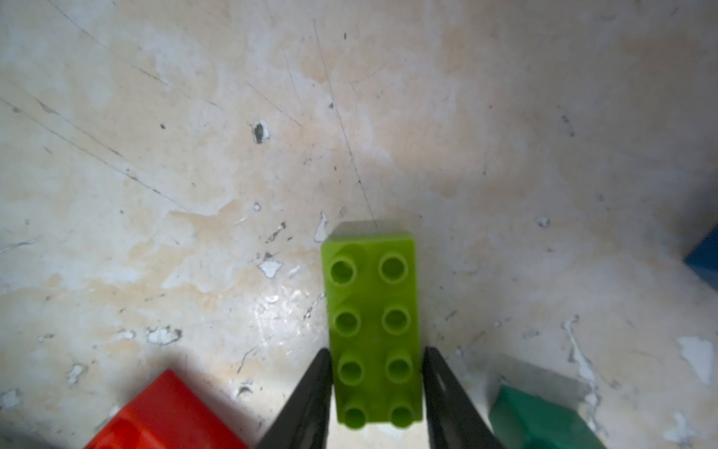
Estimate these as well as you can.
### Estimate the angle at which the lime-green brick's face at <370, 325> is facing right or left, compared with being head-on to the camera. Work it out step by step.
Normal (right, down, forward): (-0.05, 0.14, -0.99)
Result: 0 deg

